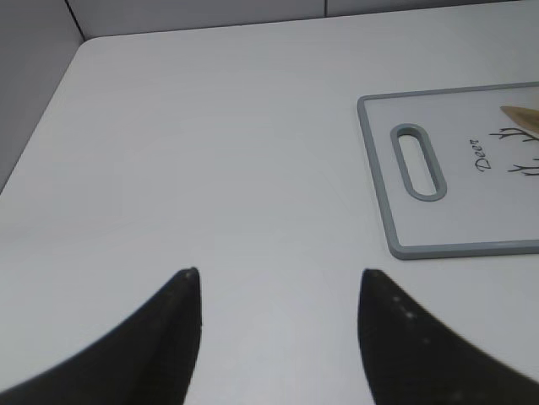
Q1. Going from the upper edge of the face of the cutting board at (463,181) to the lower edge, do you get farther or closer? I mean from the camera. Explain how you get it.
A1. Normal (right, down, forward): (-0.09, -0.61, -0.79)
Result: Closer.

